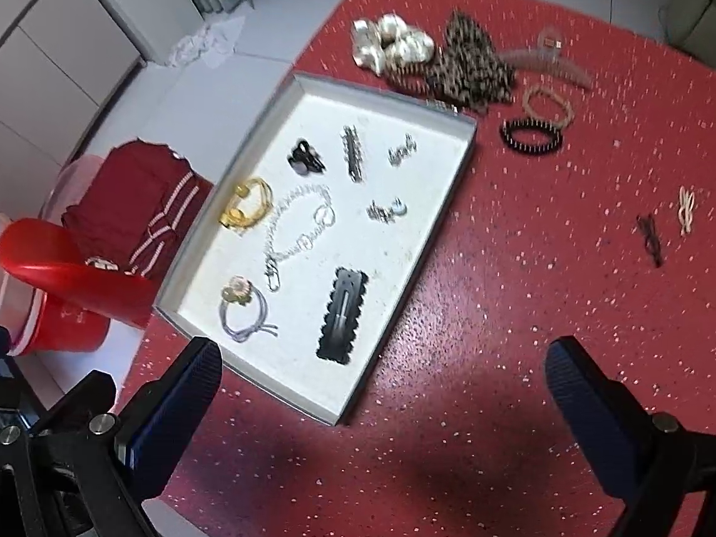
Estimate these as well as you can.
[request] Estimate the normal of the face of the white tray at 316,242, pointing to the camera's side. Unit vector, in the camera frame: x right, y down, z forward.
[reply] x=-0.21, y=-0.25, z=-0.95
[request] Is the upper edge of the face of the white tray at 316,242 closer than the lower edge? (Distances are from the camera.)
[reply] no
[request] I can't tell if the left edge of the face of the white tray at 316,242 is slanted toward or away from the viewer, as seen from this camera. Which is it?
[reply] away
